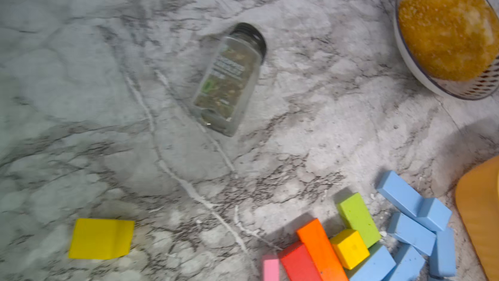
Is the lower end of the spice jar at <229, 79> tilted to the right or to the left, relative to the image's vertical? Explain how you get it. Ends: lower <209, 127>; upper <252, 25>
Result: Left.
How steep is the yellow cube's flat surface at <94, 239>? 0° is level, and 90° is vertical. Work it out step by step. Normal (right, down, forward): x=0.03, y=-0.32, z=-0.95
Up: x=0.04, y=-0.33, z=-0.94
Result: 1°.
